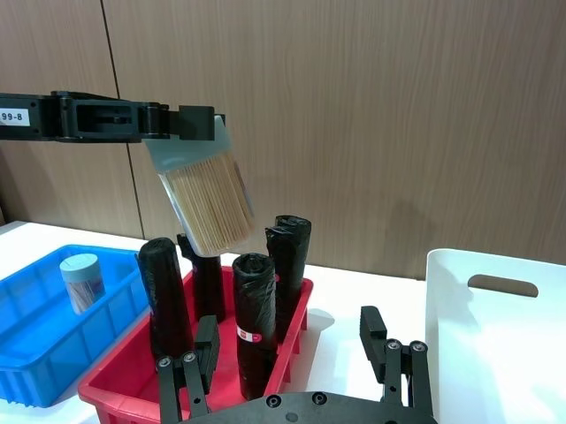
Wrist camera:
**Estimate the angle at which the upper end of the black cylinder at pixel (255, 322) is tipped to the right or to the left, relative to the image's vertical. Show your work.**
Ends: upper (255, 253); lower (256, 399)
Result: 0 degrees.

